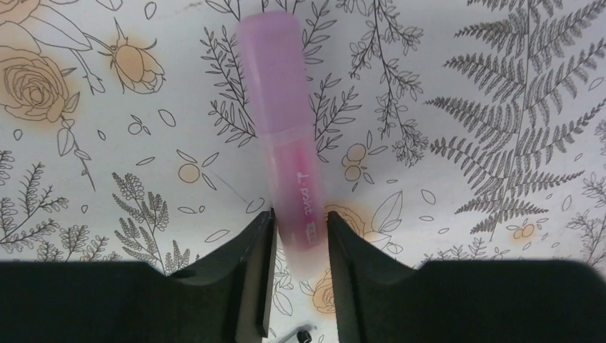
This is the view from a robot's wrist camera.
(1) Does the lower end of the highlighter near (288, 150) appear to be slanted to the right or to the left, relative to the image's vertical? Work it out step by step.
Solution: Ends: lower (313, 278); upper (262, 12)
Result: To the right
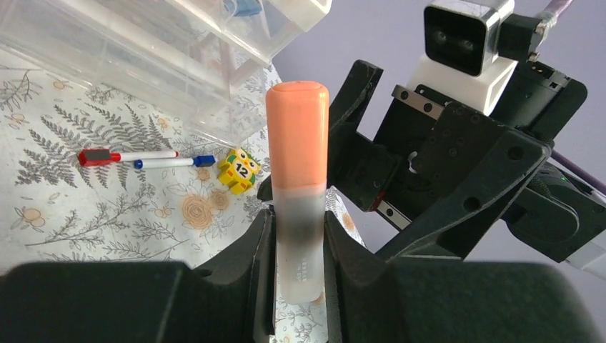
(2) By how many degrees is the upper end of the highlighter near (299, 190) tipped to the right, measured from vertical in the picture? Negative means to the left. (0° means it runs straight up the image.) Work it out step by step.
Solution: Ends: upper (299, 81); lower (299, 303)
Result: 0
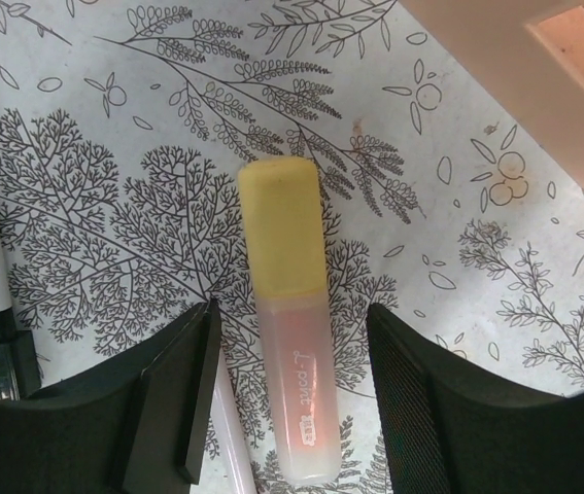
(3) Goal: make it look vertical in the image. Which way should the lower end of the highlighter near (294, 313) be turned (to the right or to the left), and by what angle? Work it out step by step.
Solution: Ends: lower (314, 484); upper (276, 158)
Result: Turn it to the left by 7°
